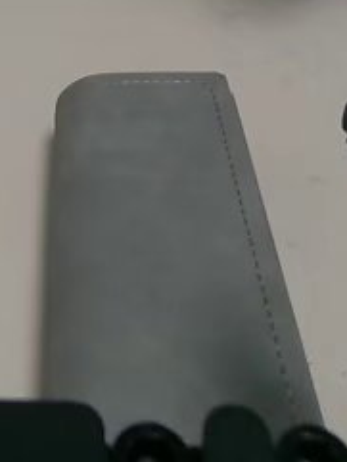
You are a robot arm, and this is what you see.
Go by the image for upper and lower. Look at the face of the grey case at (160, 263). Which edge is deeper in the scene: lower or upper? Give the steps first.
Normal (right, down, forward): [0.04, -0.66, -0.75]
Result: the upper edge
